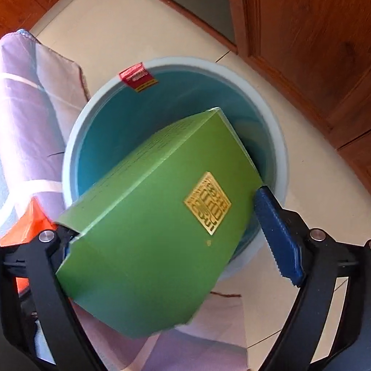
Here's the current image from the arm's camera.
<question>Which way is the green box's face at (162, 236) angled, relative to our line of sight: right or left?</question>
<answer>Right</answer>
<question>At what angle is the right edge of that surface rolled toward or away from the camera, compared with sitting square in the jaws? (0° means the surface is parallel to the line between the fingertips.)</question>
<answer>Away from the camera by 37°</answer>
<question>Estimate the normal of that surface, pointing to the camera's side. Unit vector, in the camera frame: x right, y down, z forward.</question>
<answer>(0.61, -0.06, -0.79)</answer>
